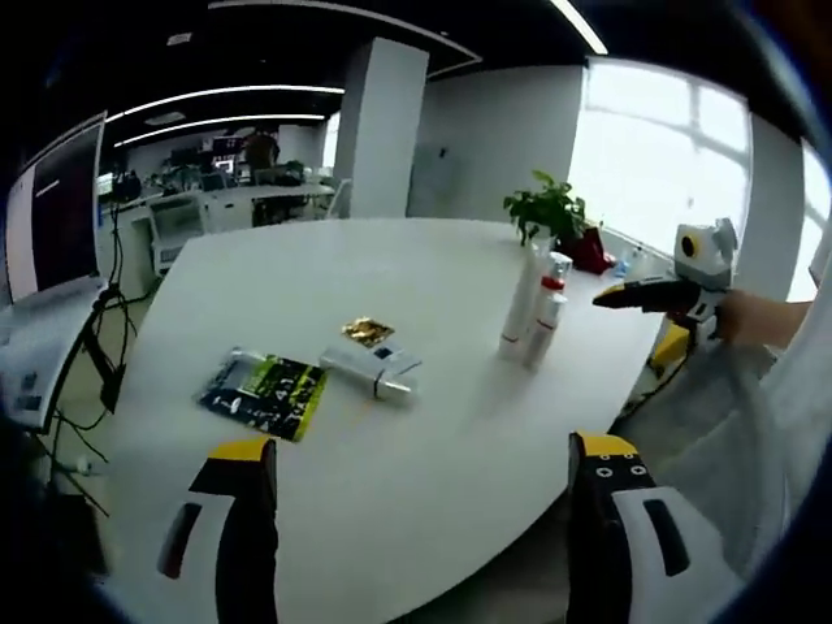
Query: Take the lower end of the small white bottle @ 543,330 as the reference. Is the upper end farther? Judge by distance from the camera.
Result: no
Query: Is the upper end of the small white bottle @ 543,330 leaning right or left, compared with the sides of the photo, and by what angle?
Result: right by 21°
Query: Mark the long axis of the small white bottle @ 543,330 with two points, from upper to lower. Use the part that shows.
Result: 556,292 and 527,368
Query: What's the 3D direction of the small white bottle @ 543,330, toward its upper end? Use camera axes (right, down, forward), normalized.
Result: [0.14, -0.89, -0.44]
